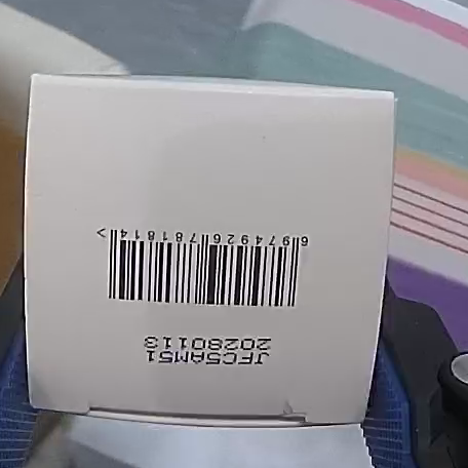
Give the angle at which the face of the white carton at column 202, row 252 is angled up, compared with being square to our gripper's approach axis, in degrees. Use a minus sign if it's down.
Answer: 19
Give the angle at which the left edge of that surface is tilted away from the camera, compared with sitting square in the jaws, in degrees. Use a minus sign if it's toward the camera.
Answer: 2
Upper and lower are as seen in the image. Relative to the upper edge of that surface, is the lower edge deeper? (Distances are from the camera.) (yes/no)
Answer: yes
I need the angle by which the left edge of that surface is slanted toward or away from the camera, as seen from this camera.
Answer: 0°
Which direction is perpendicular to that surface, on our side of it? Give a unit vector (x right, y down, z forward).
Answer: x=0.04, y=0.17, z=-0.98
